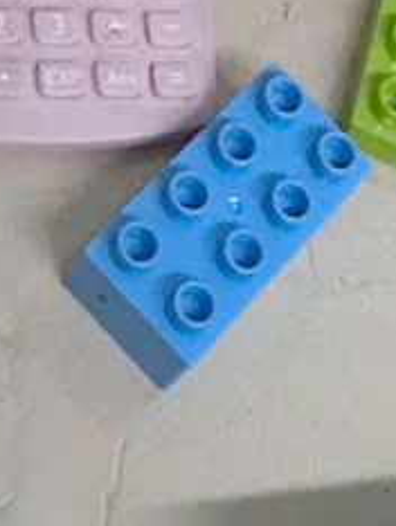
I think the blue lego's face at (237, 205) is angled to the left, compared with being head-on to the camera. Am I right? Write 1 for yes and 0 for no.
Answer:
0
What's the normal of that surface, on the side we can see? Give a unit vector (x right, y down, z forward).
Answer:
[0.32, -0.32, -0.89]
